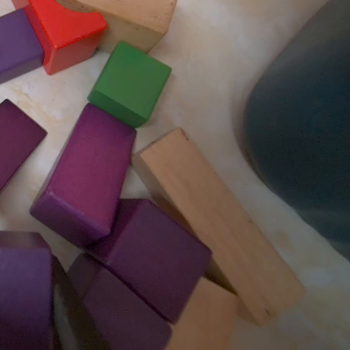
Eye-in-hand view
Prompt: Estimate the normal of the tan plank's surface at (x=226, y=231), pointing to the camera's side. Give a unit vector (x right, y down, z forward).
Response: [0.51, -0.12, -0.85]

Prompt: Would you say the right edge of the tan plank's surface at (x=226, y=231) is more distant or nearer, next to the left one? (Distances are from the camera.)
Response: More distant.

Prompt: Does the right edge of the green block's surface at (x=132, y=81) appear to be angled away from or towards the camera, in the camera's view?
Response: Away from the camera.

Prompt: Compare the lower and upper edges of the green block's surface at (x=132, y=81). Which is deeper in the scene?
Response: The upper edge.

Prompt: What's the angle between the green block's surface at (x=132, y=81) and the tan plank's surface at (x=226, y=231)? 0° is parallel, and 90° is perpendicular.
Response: 1°.

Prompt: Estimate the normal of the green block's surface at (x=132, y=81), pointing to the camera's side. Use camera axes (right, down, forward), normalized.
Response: [0.51, -0.10, -0.86]

